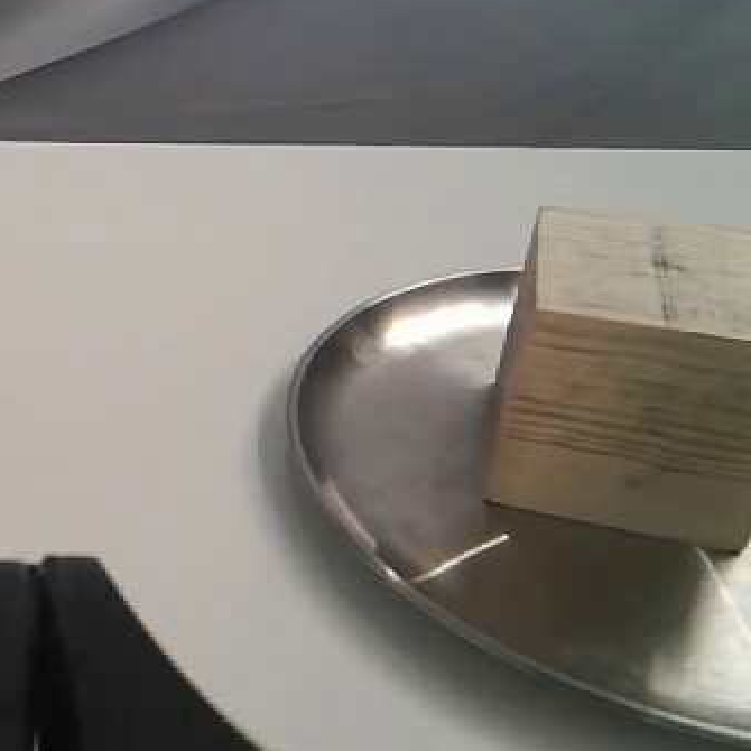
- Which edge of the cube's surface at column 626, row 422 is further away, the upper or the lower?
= Lower.
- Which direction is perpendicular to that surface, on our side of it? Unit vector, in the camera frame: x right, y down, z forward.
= [-0.12, 0.50, -0.86]
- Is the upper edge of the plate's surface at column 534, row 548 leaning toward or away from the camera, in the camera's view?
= Away.
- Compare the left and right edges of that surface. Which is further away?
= Right.
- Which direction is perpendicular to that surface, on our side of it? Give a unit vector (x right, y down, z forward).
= [0.16, -0.82, -0.55]
